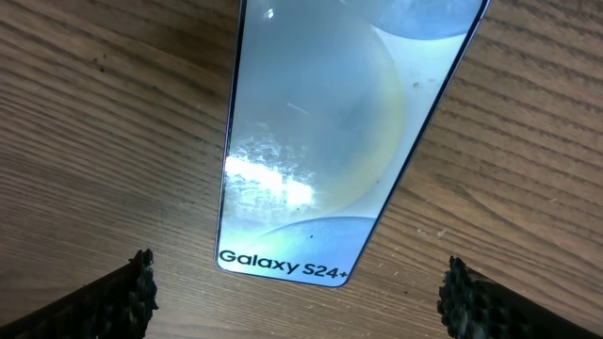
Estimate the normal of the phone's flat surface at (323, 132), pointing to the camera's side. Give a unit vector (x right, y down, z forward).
x=-0.03, y=0.55, z=-0.83
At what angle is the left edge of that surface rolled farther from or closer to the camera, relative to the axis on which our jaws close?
1° farther from the camera
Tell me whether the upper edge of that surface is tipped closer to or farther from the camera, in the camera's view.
closer to the camera
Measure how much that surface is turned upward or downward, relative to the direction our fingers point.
8° downward
